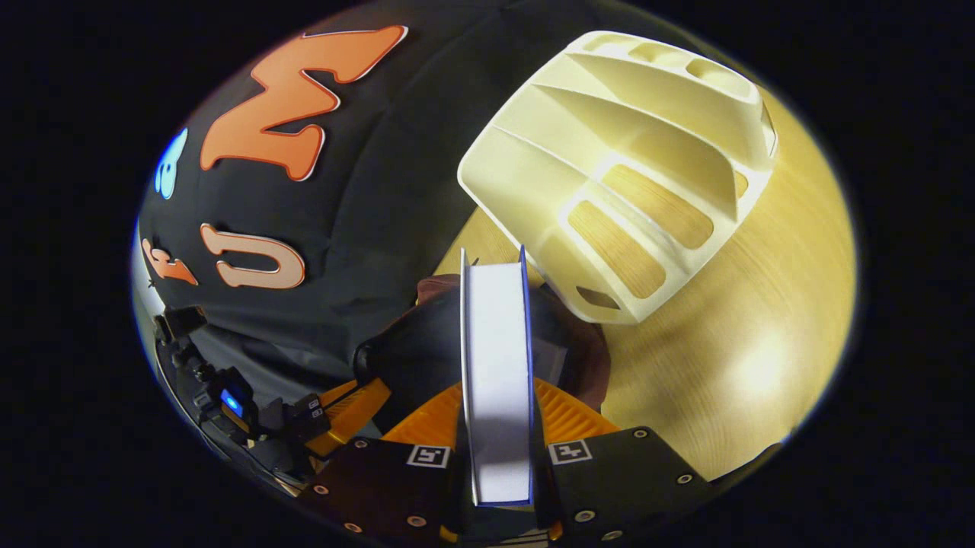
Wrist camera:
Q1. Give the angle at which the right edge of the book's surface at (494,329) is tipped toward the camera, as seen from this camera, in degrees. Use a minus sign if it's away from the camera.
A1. 1

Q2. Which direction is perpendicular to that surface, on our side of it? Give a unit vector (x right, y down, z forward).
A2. [-0.04, -0.36, -0.93]

